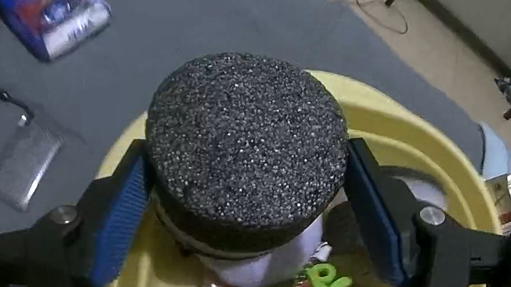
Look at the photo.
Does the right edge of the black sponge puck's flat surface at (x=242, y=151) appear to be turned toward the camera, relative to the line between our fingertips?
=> No.
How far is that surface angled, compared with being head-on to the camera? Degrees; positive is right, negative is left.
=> 10
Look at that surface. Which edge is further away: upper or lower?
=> Upper.
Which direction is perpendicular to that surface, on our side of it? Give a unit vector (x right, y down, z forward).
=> [0.18, -0.41, -0.90]
